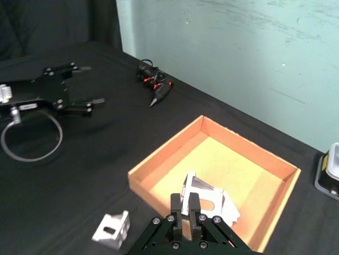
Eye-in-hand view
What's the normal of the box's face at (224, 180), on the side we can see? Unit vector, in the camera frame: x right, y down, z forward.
(0.08, -0.75, -0.66)
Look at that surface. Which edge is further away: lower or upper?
The upper edge
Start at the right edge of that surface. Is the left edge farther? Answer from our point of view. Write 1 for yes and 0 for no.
0
